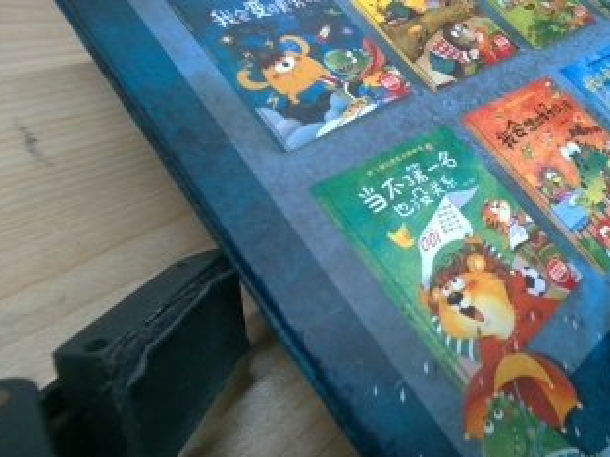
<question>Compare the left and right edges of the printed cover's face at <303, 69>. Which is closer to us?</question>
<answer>left</answer>
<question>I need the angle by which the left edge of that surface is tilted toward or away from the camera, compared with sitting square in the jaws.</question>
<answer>16 deg toward</answer>
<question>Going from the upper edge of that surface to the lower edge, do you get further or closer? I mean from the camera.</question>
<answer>closer</answer>
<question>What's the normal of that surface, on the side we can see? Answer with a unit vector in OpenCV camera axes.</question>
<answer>x=0.09, y=-0.48, z=-0.88</answer>
